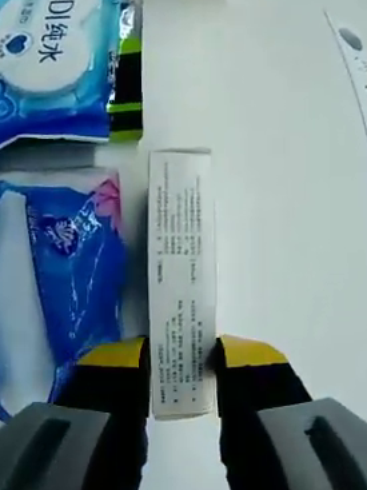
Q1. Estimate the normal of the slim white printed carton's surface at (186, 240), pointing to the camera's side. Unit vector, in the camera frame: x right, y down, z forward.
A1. (0.08, -0.01, -1.00)

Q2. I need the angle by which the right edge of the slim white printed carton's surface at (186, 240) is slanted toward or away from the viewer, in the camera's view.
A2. Away by 5°.

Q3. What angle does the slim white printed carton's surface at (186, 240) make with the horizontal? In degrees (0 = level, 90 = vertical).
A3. 8°.

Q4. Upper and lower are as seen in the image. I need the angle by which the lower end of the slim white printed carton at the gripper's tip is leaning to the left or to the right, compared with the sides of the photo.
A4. 0°.

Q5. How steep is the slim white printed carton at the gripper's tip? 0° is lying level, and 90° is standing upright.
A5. 1°.

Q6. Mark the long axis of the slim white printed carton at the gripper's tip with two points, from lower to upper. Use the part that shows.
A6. (181, 420) and (182, 148)

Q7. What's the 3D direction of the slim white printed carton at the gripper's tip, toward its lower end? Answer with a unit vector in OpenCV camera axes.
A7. (0.00, 1.00, -0.07)

